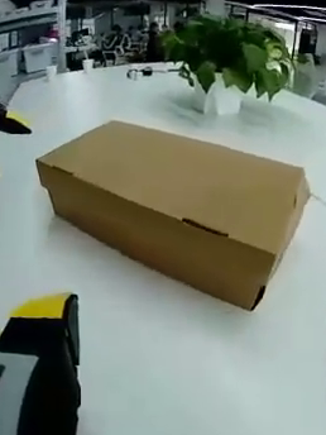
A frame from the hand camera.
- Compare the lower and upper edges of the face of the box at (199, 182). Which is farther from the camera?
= upper
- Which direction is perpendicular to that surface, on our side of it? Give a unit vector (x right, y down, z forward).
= (-0.04, -0.77, -0.64)
